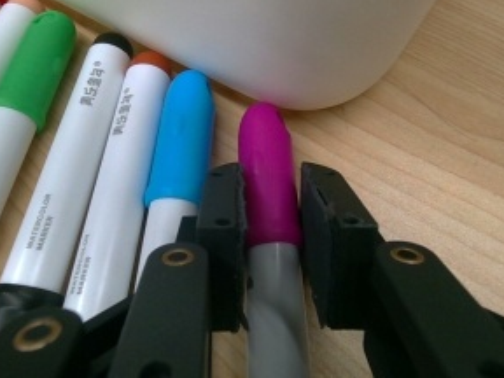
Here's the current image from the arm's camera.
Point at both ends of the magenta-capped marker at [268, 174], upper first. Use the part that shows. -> [259, 103] and [277, 246]
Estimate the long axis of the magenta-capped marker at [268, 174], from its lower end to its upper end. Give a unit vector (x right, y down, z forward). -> x=-0.07, y=-0.83, z=0.55
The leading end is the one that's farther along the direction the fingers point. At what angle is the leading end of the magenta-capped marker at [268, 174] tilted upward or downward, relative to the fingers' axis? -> 35° up
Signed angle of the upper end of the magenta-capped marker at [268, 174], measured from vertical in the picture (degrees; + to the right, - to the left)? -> -7
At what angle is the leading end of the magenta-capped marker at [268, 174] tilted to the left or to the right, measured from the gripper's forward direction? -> 4° left
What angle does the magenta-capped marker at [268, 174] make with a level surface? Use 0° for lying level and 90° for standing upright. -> 8°
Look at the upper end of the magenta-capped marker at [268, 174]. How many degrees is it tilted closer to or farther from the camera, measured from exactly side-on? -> 37° farther
